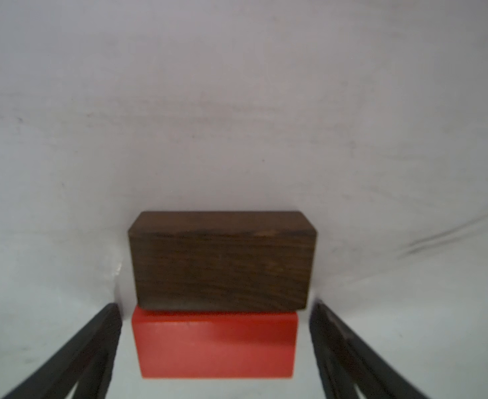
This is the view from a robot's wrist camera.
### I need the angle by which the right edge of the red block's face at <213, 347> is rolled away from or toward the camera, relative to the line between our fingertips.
Toward the camera by 1 degree.

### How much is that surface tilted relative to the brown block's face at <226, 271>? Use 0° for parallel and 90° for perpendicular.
1 degree.

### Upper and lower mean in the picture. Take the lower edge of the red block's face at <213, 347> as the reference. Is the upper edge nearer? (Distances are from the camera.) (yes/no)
Yes.

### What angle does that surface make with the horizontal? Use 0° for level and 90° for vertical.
1 degree.

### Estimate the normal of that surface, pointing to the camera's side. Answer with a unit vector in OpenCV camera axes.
(0.11, 0.35, -0.93)

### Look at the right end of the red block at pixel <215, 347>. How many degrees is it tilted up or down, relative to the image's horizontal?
Up by 1 degree.

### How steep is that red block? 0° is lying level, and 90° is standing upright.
1 degree.

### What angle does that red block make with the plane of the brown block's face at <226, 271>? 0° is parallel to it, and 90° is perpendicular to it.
1 degree.

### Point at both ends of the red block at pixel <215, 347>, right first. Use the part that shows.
<302, 346> and <127, 348>

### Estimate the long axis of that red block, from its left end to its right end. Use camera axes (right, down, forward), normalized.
(0.99, -0.03, 0.11)

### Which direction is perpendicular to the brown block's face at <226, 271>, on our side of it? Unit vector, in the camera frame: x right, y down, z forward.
(0.10, 0.35, -0.93)

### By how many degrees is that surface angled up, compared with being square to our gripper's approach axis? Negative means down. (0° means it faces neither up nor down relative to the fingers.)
9

